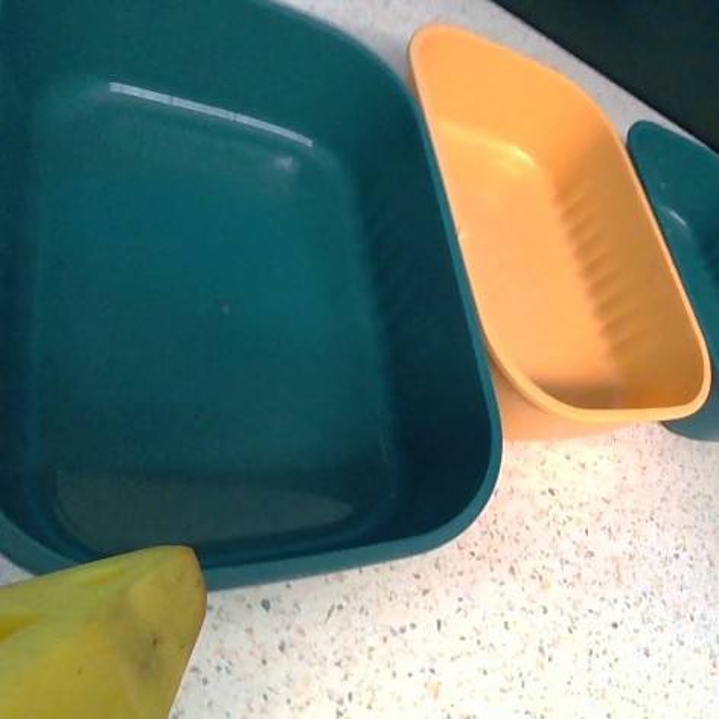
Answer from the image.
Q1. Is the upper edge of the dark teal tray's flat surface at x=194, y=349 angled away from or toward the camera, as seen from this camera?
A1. away

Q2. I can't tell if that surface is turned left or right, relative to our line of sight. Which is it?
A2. right

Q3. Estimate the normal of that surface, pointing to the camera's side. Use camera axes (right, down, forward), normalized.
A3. x=0.39, y=-0.43, z=-0.81

